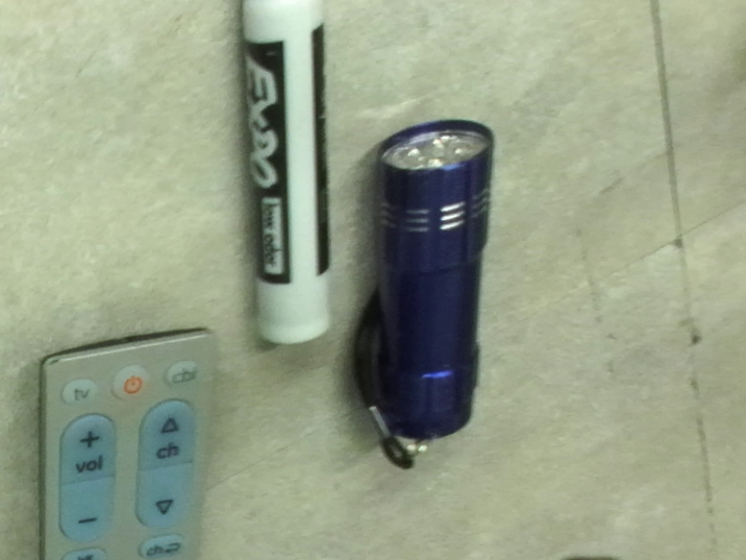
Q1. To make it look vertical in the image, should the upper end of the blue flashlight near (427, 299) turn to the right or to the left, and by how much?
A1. turn it 5° left

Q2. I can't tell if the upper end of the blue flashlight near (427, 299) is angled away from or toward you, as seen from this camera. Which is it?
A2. toward

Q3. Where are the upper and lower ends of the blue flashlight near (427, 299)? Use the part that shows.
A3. (443, 120) and (411, 467)

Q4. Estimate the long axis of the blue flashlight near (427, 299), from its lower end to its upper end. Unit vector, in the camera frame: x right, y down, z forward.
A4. x=-0.01, y=-0.86, z=-0.51

